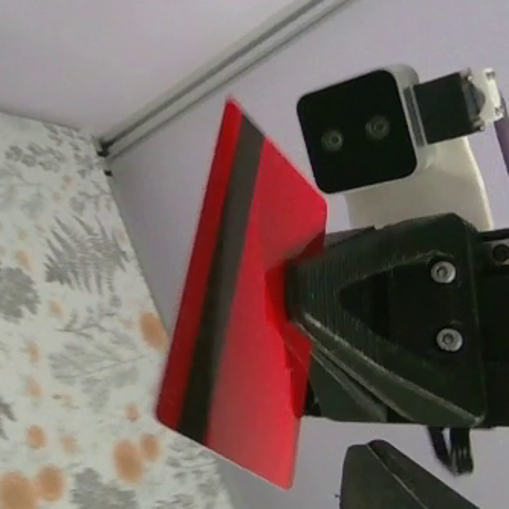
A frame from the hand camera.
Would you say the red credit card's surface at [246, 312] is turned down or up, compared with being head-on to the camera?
up

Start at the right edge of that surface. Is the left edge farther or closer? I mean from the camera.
closer

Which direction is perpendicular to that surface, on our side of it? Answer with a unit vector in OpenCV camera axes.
(0.83, -0.16, -0.53)

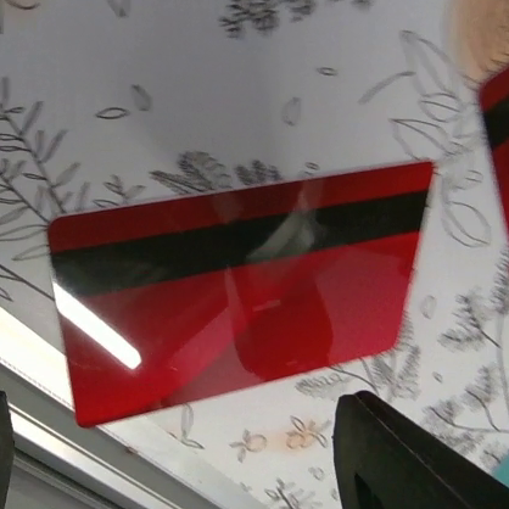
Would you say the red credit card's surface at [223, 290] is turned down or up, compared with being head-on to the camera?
down

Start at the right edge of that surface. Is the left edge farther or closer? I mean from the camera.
closer

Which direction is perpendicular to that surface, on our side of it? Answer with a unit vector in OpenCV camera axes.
(0.42, 0.47, -0.77)

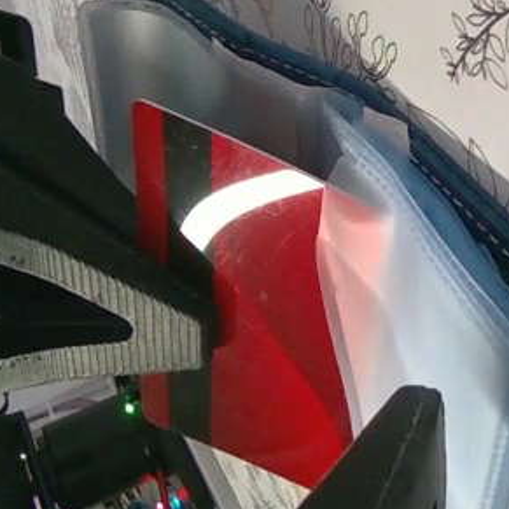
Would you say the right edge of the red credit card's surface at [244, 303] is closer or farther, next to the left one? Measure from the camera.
closer

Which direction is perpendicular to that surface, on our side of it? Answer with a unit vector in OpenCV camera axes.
(-0.65, 0.45, -0.61)

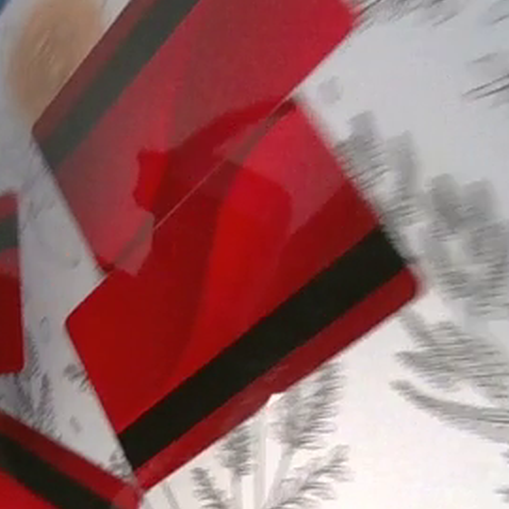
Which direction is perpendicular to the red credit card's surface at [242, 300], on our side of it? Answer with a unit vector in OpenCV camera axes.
(-0.53, -0.13, -0.84)

